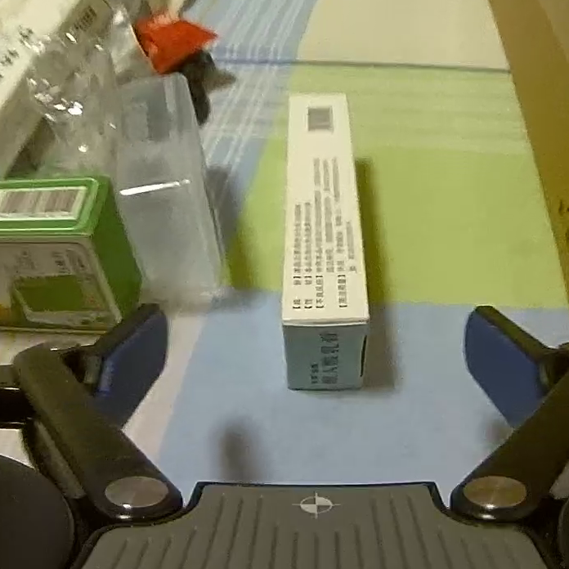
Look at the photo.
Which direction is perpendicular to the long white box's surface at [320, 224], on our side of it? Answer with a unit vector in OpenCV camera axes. (-0.08, -0.64, -0.77)
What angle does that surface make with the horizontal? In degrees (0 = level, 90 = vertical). 2 degrees
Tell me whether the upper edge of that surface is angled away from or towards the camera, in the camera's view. Away from the camera
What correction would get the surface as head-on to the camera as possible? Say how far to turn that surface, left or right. Turn it right by 3 degrees
